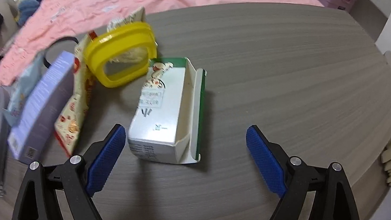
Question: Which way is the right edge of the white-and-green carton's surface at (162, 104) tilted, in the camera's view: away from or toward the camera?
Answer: toward

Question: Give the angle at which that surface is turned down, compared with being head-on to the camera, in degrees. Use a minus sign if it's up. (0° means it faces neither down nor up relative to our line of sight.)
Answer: -28

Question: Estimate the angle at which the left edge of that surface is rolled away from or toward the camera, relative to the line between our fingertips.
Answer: 7 deg away

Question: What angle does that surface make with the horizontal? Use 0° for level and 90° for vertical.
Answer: 2 deg

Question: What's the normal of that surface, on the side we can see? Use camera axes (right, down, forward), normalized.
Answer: (-0.08, -0.42, -0.90)

